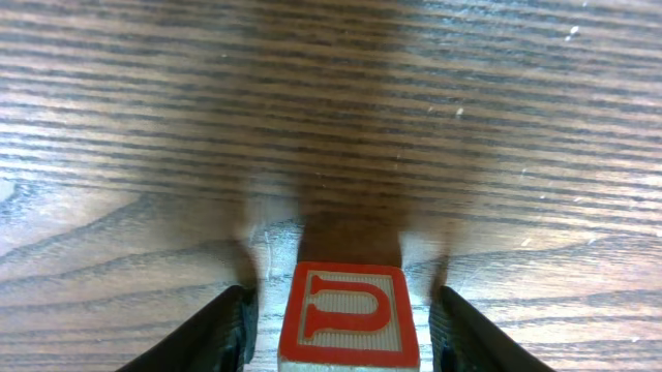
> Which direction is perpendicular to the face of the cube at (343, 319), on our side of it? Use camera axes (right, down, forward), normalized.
[0.03, -0.82, -0.57]
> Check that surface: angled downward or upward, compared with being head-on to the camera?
up
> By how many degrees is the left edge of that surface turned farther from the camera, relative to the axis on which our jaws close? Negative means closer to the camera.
-1
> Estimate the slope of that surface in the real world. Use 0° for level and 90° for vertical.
83°
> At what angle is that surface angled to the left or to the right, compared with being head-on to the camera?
4° right
